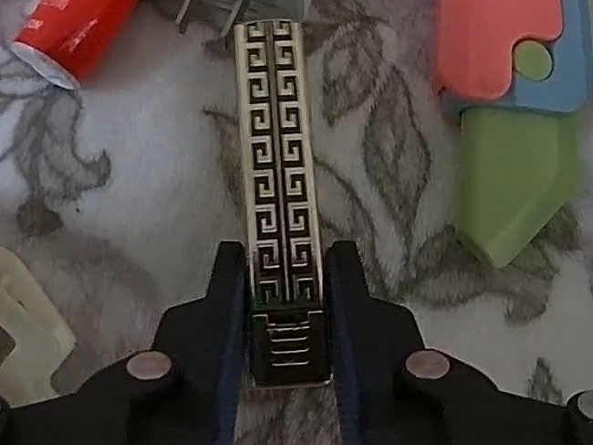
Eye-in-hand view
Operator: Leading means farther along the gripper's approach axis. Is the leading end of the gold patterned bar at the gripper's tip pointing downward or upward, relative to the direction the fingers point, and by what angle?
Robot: 58° up
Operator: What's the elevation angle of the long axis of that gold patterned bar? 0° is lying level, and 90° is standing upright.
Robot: 3°
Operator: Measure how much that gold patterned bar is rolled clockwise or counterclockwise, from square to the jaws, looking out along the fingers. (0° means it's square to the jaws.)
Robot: 4° CCW
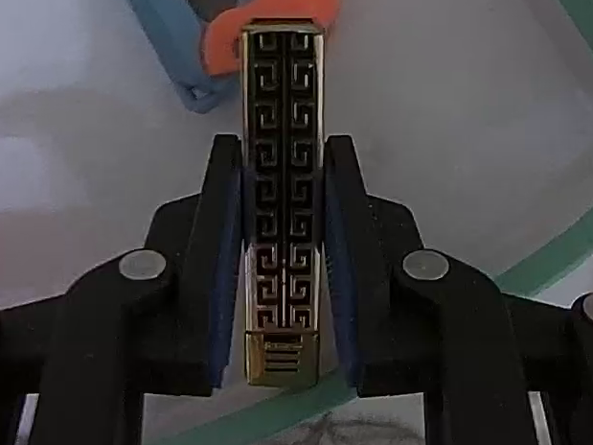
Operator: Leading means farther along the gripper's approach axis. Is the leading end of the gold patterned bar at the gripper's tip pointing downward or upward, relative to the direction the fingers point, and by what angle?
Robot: 69° up
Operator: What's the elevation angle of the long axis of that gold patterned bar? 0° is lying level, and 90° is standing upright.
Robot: 12°
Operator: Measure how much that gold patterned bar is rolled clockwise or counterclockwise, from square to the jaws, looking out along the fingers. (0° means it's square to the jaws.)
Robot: 1° CCW
